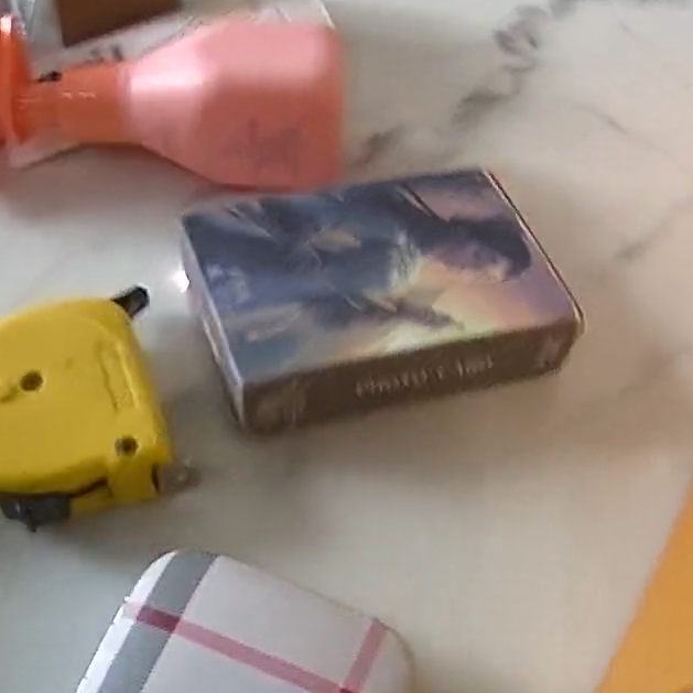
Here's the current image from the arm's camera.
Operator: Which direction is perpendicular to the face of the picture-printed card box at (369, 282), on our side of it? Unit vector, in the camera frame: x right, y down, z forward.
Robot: (0.11, -0.61, -0.79)
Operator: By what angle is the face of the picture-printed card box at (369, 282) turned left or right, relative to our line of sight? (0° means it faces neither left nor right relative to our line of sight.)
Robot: 10° right.
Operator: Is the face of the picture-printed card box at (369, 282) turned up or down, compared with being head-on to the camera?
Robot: Up.
